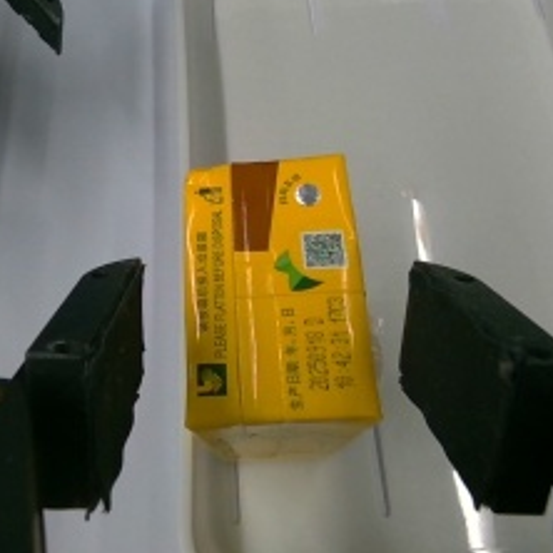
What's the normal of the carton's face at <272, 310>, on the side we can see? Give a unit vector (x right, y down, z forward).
(0.02, -0.38, -0.92)

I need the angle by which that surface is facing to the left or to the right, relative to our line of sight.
to the right by 1 degree

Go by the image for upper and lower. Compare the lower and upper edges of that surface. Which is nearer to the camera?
the lower edge

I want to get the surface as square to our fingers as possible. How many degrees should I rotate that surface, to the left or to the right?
turn it to the right by 6 degrees

